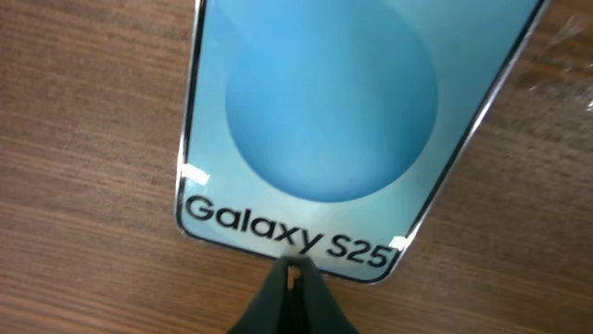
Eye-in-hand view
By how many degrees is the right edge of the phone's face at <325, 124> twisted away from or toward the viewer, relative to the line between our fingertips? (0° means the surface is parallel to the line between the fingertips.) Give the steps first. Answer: Normal (right, down, forward): (-0.07, 0.41, -0.91)
Line between the fingertips: (1.00, 0.01, 0.00)
Result: toward the viewer by 4 degrees
